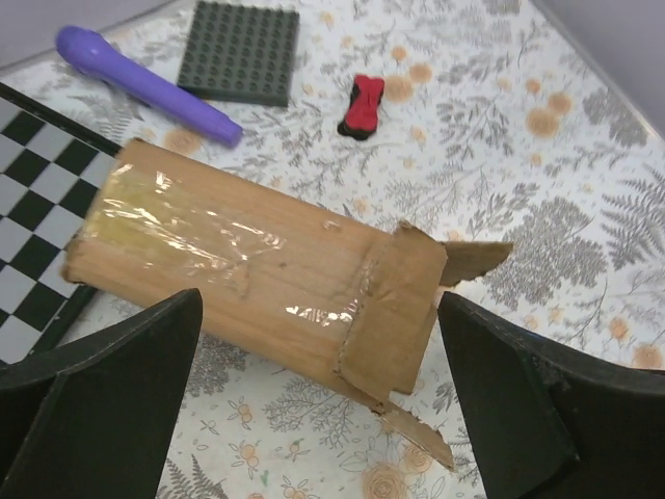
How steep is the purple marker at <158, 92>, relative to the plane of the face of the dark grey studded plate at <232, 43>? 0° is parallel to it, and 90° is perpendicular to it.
3 degrees.
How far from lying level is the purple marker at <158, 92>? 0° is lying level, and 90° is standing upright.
4 degrees.
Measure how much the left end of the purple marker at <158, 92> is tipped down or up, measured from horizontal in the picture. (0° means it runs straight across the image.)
Up by 30 degrees.
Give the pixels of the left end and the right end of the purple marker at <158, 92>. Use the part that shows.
<57, 34> and <240, 139>
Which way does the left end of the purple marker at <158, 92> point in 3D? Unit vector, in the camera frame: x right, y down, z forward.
(-0.86, -0.51, 0.03)
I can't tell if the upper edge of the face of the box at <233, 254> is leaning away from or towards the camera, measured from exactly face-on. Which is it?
Away.
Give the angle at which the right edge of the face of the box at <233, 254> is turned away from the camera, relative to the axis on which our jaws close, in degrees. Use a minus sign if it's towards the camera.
2
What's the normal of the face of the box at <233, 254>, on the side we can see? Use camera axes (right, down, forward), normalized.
(0.05, -0.30, -0.95)
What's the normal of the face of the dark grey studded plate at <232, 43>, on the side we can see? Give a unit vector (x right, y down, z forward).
(0.08, -0.30, -0.95)
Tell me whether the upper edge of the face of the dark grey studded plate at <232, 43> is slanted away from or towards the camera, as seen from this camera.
Away.
